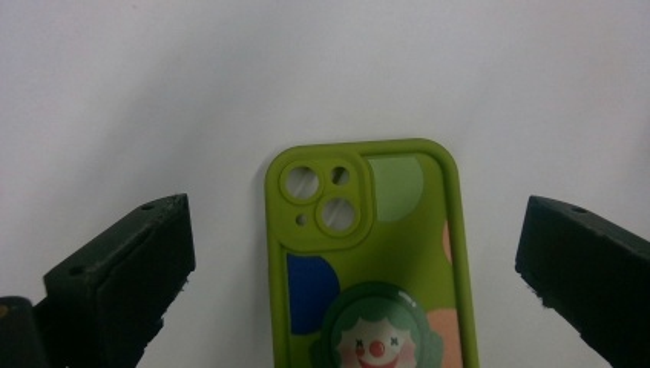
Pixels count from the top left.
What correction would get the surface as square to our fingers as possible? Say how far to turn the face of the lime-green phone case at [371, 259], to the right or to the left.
Turn it to the left by 1°.
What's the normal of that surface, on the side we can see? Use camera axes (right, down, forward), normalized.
x=0.02, y=-0.10, z=-1.00
